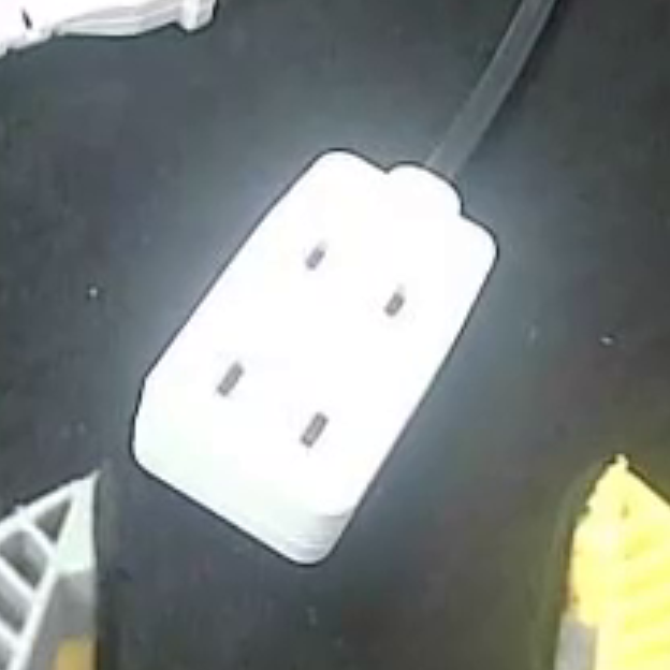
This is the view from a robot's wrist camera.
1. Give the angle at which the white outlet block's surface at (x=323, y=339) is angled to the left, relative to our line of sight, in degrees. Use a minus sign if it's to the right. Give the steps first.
Normal (right, down, forward): (0.18, -0.46, -0.87)
Result: -11
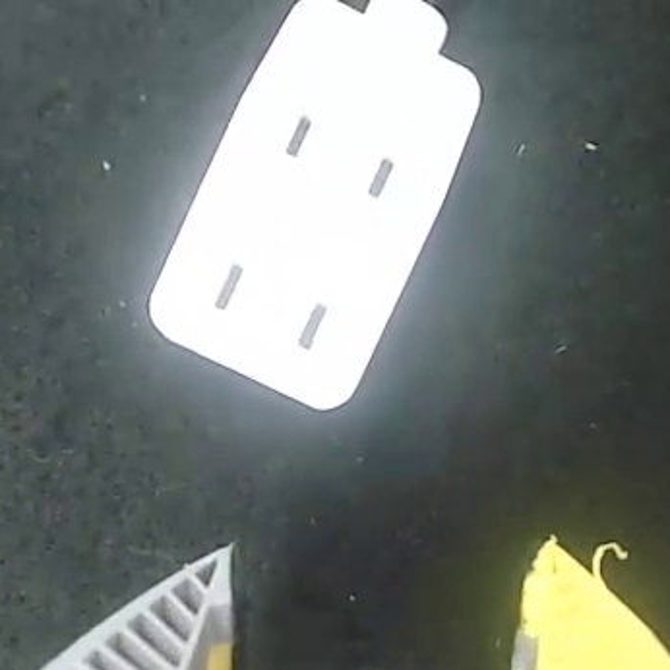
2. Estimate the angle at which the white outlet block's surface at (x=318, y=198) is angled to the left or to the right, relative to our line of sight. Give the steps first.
Normal (right, down, forward): (0.05, -0.06, -1.00)
Result: 2° right.
